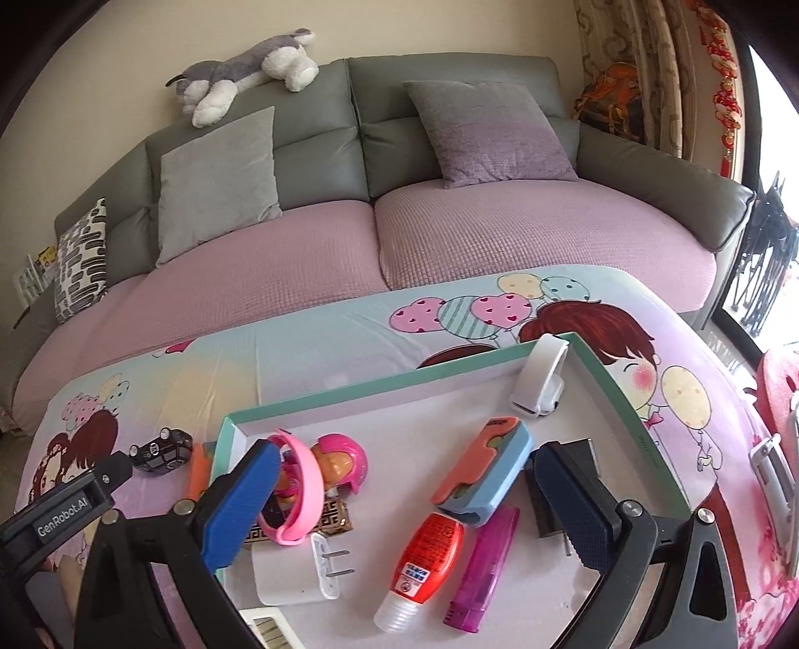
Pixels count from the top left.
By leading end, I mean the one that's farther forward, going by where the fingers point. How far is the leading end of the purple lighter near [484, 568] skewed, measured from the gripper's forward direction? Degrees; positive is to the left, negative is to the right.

-29

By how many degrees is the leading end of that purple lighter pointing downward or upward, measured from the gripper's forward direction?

Up by 32°.

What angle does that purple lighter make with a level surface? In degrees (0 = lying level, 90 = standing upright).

1°.

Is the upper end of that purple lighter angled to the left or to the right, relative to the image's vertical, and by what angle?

Right by 22°.

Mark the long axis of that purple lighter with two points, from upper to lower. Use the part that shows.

[507, 504] and [456, 629]

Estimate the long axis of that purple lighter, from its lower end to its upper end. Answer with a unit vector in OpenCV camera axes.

(0.43, -0.60, 0.67)

